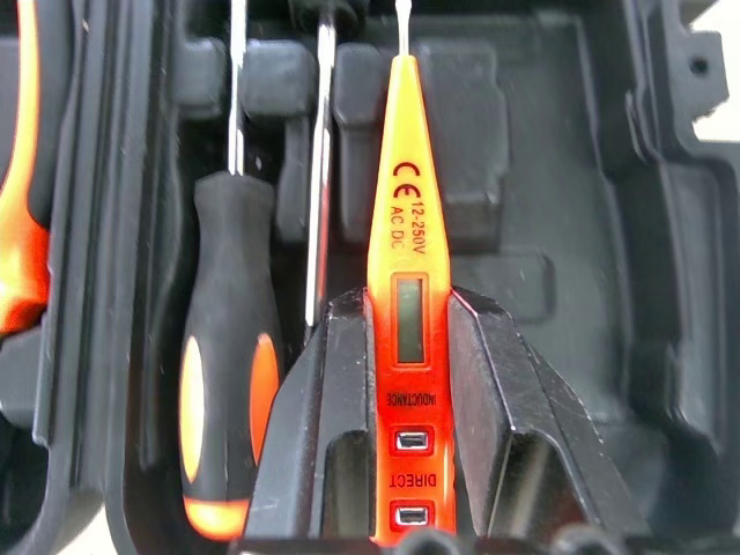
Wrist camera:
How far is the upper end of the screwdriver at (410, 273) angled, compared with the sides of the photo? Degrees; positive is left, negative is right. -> 2
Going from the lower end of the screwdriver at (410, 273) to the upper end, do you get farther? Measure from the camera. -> Yes.
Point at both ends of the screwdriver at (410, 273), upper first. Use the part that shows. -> (400, 0) and (418, 544)
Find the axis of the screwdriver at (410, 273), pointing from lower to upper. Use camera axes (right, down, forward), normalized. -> (-0.02, -0.99, 0.14)
